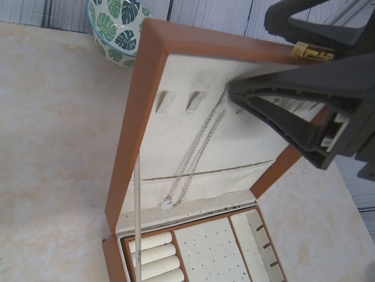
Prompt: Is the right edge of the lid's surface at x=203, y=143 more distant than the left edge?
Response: Yes.

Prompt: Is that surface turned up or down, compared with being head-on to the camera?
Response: Down.

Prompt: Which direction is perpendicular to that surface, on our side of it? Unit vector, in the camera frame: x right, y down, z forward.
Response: x=0.47, y=0.70, z=-0.54

